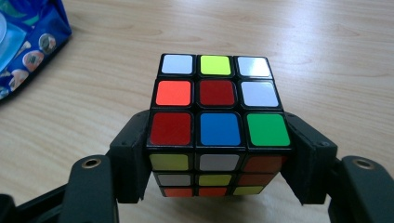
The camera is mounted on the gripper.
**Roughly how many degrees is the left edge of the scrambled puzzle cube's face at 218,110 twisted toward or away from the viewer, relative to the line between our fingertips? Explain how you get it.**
Normal (right, down, forward): (0.04, -0.57, -0.82)
Line between the fingertips: (1.00, 0.01, 0.01)
Result: 2 degrees toward

